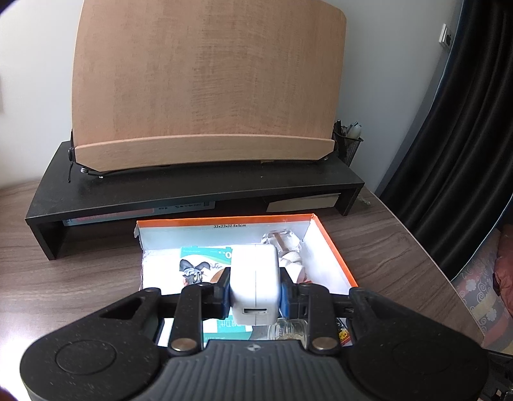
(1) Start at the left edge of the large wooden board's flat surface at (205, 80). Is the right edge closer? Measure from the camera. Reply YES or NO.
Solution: NO
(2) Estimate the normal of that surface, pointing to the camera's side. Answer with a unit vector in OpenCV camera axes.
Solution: (0.42, 0.41, -0.81)
